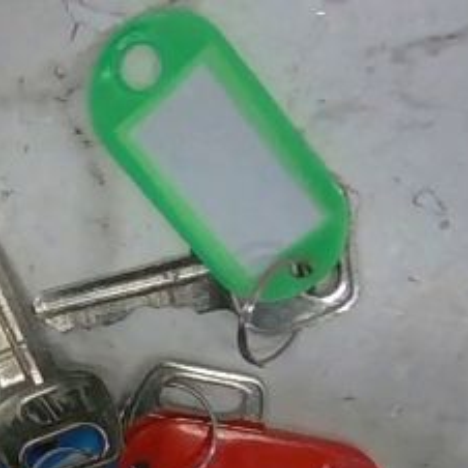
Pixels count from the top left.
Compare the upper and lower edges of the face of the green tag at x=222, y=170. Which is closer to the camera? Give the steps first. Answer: Normal (right, down, forward): x=0.05, y=0.23, z=-0.97
Result: Upper
